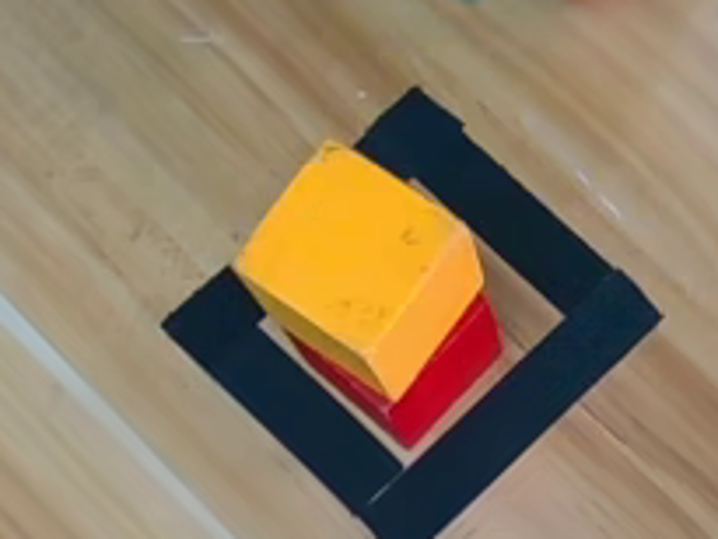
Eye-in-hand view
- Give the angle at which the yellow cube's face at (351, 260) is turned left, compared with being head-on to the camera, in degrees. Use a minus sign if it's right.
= 11
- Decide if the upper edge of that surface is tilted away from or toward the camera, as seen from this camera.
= away
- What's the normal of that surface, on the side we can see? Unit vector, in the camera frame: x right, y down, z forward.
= (-0.17, -0.37, -0.91)
